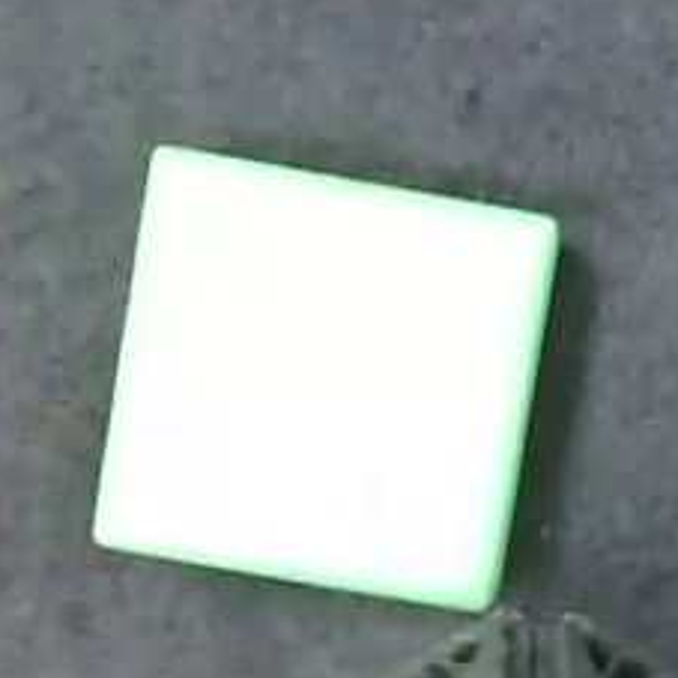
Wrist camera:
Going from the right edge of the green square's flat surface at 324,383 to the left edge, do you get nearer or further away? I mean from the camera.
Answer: Further away.
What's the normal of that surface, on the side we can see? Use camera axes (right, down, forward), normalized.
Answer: x=-0.21, y=-0.06, z=-0.98
